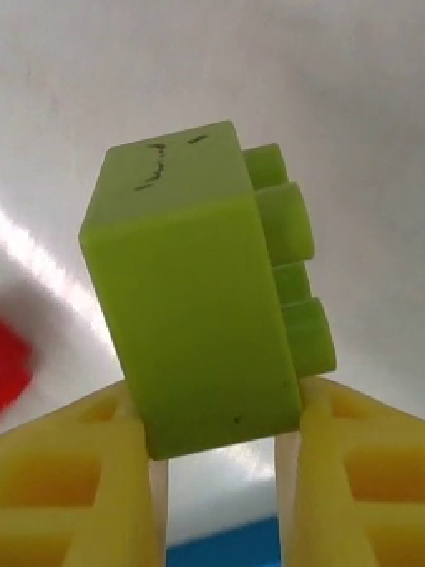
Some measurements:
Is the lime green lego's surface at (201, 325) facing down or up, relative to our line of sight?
Down
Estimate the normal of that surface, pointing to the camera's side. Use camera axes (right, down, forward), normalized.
(0.05, 0.50, -0.86)
